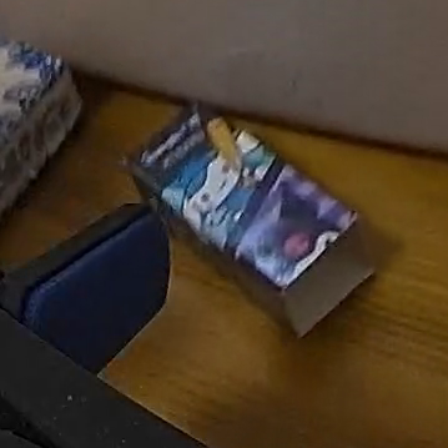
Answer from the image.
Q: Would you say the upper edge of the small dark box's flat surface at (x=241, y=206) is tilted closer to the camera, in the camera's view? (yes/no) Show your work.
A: Normal (right, down, forward): (-0.23, -0.47, -0.85)
Result: No.
